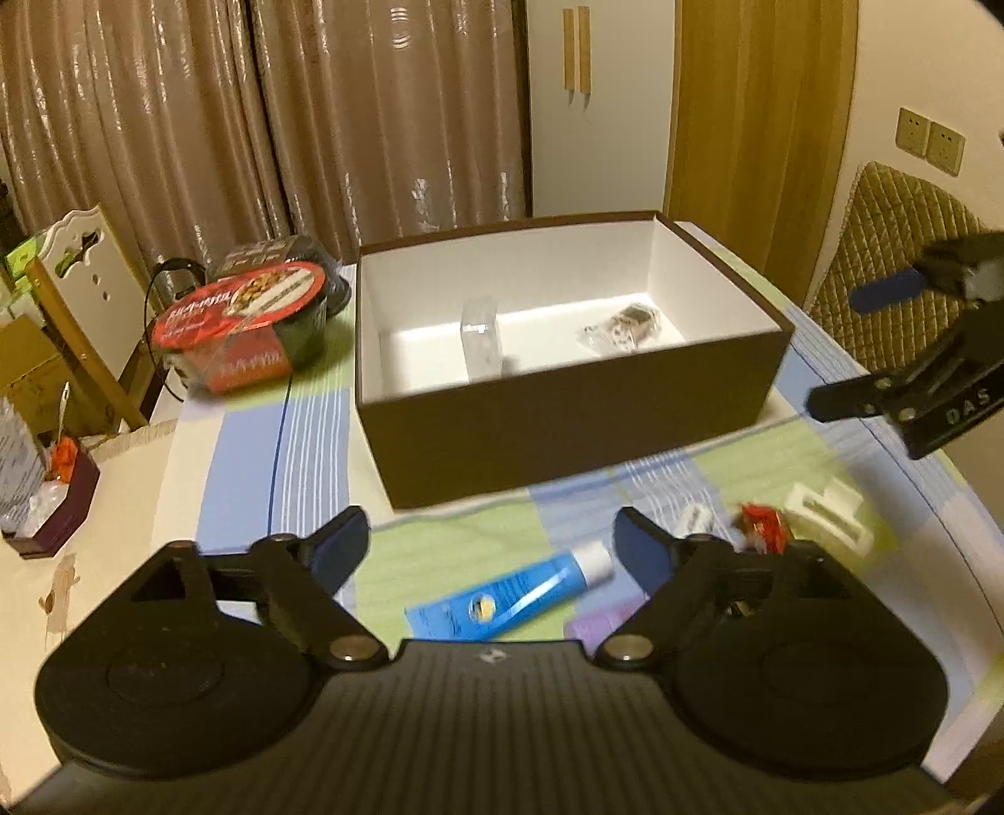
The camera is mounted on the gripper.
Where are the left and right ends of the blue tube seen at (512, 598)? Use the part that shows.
(413, 636) and (610, 554)
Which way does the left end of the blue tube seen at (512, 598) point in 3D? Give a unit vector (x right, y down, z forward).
(-0.92, 0.39, -0.09)
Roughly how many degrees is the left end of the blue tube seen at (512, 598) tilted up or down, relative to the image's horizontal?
23 deg down
